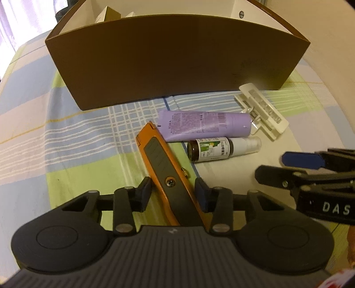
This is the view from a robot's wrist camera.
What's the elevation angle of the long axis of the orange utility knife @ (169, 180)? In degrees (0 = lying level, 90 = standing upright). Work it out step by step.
Ends: lower (196, 235); upper (143, 124)
Axis, upper to lower (right, down, forward): x=0.43, y=0.79, z=-0.45
Up: x=0.10, y=-0.42, z=-0.90
Result: 7 degrees
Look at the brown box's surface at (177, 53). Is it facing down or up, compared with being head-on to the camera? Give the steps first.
Normal (right, down, forward): x=0.22, y=0.90, z=-0.39
Result: Down
